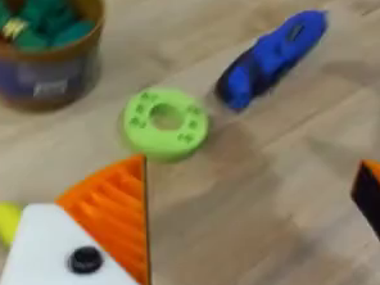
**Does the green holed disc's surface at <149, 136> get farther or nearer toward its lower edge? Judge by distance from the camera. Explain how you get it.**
Normal (right, down, forward): [0.20, -0.58, -0.79]
Result: nearer

